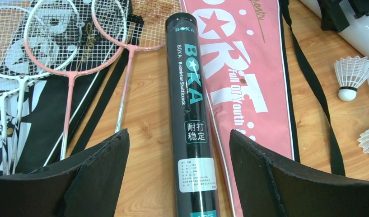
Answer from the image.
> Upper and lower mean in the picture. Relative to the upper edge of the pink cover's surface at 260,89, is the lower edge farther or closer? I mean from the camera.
closer
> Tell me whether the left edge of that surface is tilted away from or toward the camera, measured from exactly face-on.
toward the camera
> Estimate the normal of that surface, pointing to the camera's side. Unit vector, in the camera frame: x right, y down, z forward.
[0.11, -0.38, -0.92]
